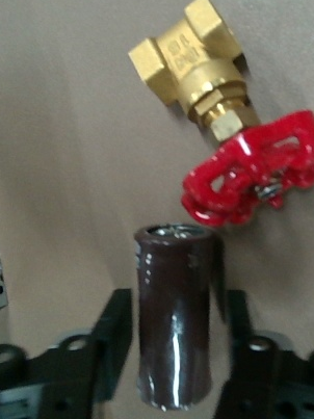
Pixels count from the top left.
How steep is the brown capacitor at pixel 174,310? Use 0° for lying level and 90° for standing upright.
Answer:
0°.
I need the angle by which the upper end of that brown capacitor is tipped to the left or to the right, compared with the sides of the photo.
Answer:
To the right by 2°.
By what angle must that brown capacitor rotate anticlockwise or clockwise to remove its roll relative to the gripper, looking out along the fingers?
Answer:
Turn it anticlockwise by 3°.
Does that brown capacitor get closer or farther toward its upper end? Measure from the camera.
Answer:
Closer.
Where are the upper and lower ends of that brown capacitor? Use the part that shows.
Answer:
177,224 and 171,409
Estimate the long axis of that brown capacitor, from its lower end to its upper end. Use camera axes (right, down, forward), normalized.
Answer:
x=0.02, y=-0.98, z=-0.18
